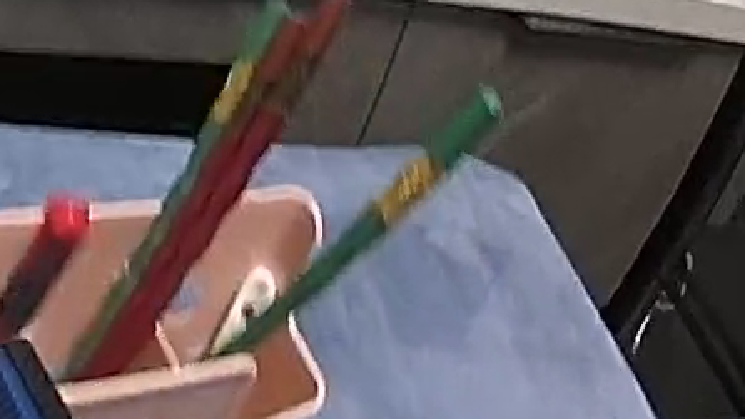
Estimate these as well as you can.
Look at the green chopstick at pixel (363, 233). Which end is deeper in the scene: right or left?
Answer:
The left end
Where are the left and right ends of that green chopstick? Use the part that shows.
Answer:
(218, 363) and (498, 95)
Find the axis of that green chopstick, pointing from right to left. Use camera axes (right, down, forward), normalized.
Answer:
(-0.68, 0.62, 0.39)
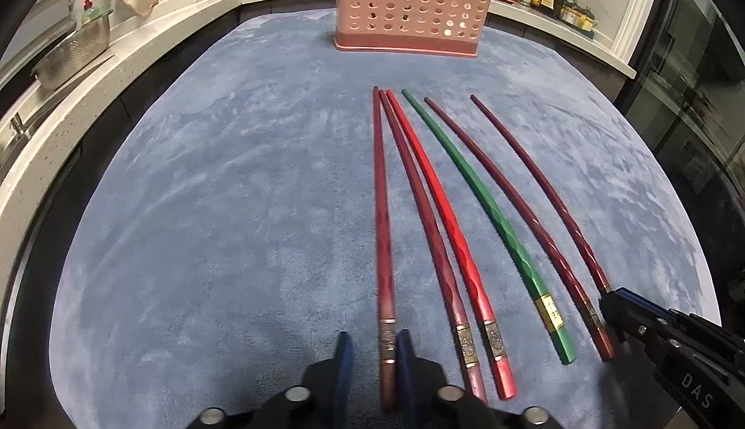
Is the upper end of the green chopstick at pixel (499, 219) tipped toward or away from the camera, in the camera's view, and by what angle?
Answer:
31° away from the camera
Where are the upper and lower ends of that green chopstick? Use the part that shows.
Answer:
(402, 90) and (570, 363)
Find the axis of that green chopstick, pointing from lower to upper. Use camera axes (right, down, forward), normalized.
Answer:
(-0.31, -0.76, 0.57)
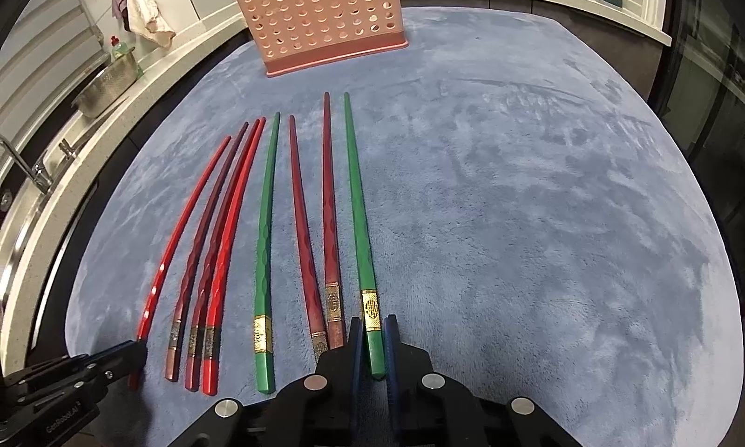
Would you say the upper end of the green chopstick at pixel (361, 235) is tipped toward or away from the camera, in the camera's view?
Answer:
Away from the camera
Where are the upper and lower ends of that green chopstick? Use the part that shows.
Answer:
(346, 92) and (379, 379)
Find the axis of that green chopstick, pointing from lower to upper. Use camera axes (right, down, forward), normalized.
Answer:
(-0.12, -0.79, 0.60)
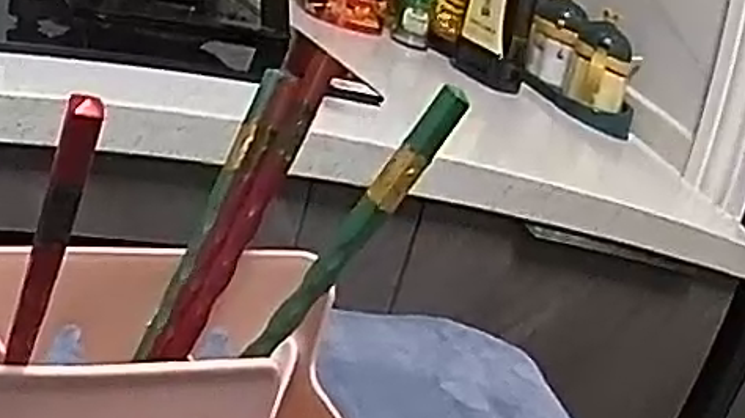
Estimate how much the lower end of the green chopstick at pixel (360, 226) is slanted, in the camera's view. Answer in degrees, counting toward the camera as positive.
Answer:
-16
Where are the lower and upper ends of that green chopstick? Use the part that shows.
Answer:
(251, 359) and (461, 90)
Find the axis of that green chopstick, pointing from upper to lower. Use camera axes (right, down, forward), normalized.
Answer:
(-0.63, 0.74, 0.24)
